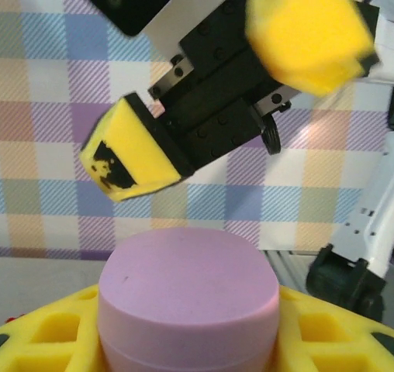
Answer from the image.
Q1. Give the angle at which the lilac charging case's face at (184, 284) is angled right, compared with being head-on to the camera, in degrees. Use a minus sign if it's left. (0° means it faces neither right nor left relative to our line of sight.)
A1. 0

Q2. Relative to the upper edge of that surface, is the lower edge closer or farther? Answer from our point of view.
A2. Closer

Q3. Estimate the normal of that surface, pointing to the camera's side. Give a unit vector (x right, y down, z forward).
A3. (0.01, -0.99, -0.16)

